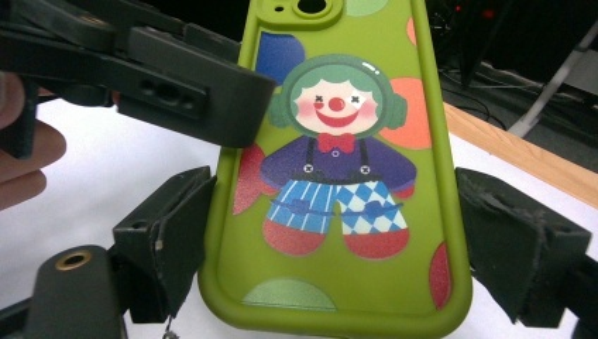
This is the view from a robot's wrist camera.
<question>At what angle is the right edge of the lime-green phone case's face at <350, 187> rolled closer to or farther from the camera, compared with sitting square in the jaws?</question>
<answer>5 deg closer to the camera.</answer>
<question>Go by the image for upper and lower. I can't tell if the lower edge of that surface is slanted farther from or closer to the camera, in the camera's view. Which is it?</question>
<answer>Closer to the camera.</answer>
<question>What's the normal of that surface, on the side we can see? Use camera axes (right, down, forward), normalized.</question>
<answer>x=-0.08, y=-0.40, z=-0.91</answer>
